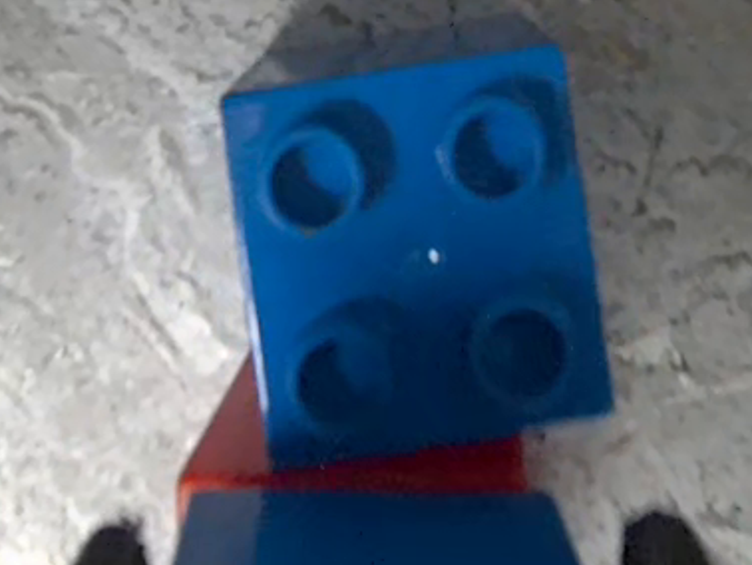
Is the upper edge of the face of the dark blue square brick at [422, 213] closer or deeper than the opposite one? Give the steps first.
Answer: Normal (right, down, forward): (-0.01, 0.26, -0.97)
Result: closer
